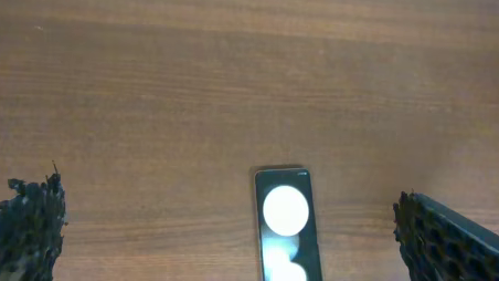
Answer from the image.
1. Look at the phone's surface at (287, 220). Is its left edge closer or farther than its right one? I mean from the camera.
Closer.
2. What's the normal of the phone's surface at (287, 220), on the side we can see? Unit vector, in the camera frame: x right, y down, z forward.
x=0.19, y=-0.17, z=-0.97
